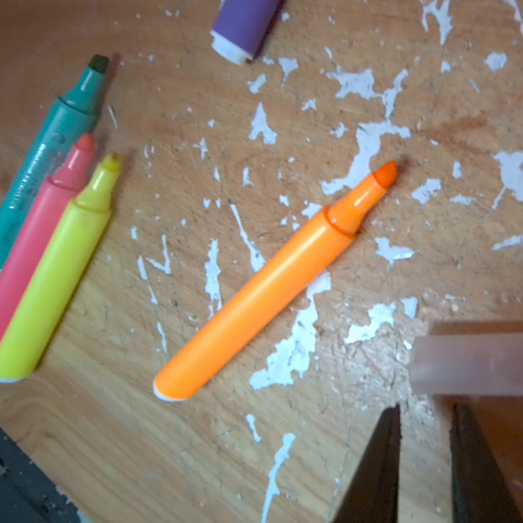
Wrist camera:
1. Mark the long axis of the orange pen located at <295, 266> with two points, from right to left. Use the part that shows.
<398, 165> and <161, 400>
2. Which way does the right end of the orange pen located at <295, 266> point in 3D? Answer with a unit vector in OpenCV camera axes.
[0.57, -0.61, -0.55]
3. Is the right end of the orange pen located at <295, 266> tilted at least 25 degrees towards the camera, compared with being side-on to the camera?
Yes
